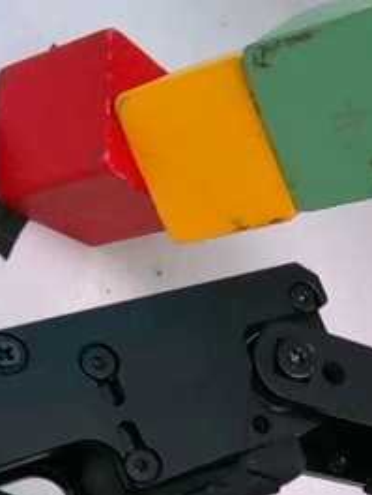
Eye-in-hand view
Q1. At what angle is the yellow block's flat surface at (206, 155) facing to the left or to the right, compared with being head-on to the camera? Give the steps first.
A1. Normal (right, down, forward): [-0.45, 0.40, -0.80]
Result: 27 deg left

